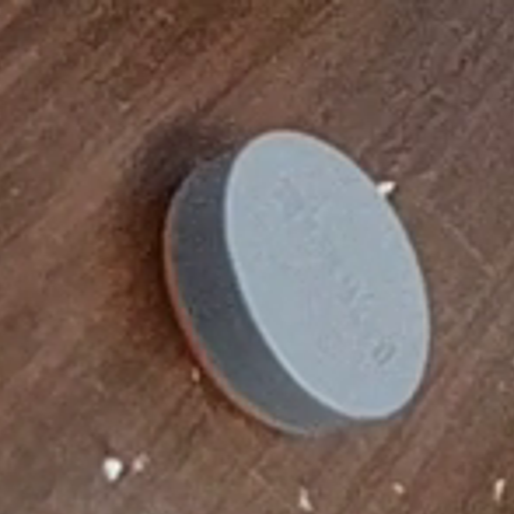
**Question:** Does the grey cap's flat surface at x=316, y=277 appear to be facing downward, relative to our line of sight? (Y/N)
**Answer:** N

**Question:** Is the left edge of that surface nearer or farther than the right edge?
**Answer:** nearer

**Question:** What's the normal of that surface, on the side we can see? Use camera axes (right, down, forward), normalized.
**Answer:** x=0.65, y=-0.31, z=-0.69

